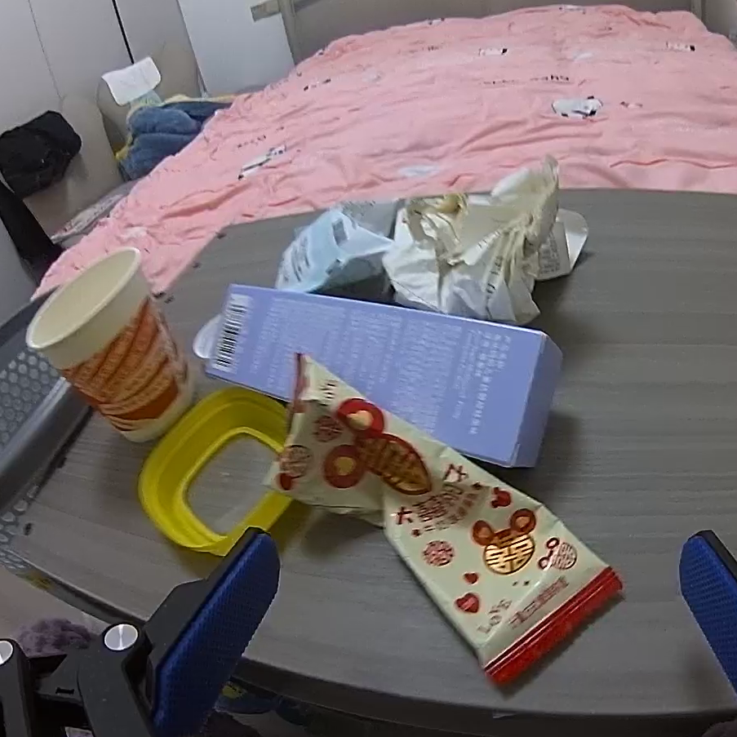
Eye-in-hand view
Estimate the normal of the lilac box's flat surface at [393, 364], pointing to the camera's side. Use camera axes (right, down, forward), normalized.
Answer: (-0.51, -0.31, -0.80)
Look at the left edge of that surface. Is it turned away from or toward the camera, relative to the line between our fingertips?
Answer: Away from the camera.
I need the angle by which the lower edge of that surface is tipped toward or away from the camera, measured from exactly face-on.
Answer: 21 degrees toward the camera.
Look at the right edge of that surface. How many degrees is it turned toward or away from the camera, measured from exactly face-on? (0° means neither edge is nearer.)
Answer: 30 degrees toward the camera.
